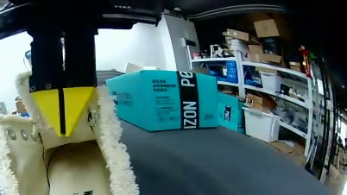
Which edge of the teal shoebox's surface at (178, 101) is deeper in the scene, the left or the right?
right
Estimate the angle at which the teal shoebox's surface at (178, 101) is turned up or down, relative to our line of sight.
down by 5 deg
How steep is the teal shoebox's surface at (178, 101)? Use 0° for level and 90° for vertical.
89 deg
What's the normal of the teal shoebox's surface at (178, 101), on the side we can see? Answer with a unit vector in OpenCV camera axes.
x=0.54, y=0.05, z=-0.84
